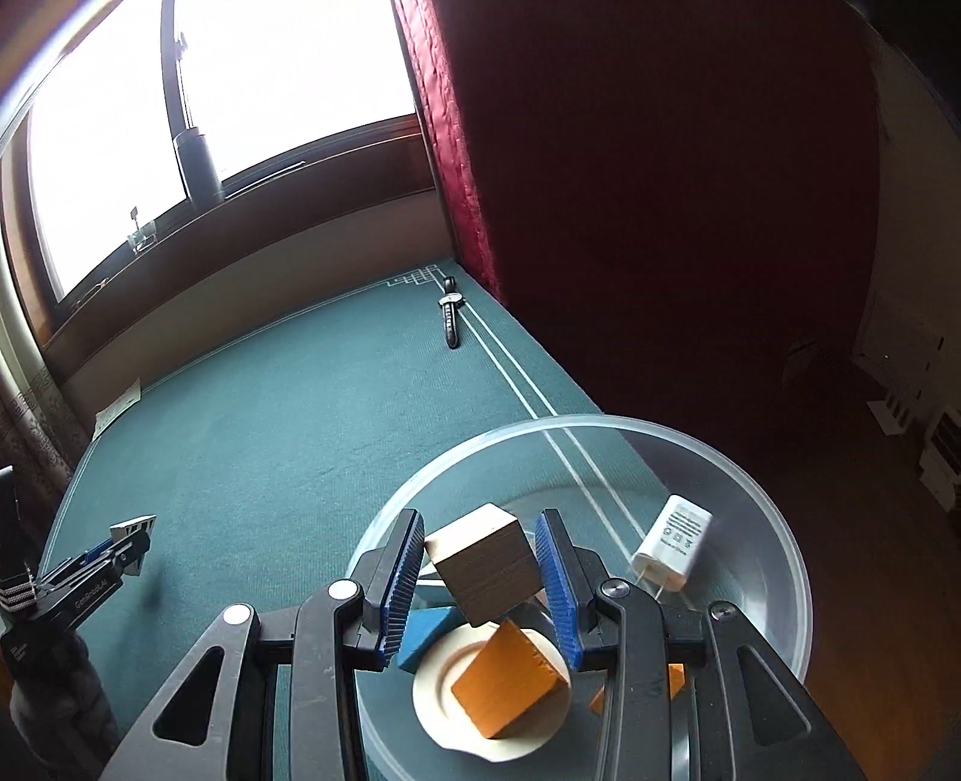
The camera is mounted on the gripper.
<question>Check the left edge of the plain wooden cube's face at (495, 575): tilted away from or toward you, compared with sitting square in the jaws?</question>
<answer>toward</answer>
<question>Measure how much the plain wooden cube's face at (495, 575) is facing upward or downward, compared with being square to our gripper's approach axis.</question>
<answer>11 degrees up</answer>
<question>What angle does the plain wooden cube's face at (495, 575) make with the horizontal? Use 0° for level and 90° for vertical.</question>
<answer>56 degrees</answer>
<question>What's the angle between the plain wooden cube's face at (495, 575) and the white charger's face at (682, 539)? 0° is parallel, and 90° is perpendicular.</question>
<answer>55 degrees</answer>
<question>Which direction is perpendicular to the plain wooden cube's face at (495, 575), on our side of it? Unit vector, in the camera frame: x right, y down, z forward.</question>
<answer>(0.28, -0.02, -0.96)</answer>
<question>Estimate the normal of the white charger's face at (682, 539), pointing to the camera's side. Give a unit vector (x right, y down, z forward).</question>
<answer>(-0.12, -0.78, -0.62)</answer>
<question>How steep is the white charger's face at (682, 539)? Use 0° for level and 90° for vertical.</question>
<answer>3 degrees</answer>
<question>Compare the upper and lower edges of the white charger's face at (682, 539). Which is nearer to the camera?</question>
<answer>lower</answer>
